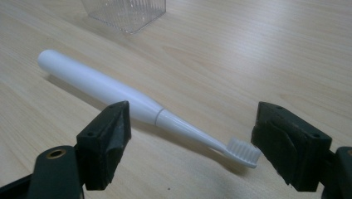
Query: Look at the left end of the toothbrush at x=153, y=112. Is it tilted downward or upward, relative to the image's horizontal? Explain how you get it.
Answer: Ends: left x=39, y=55; right x=257, y=164
Result: Upward
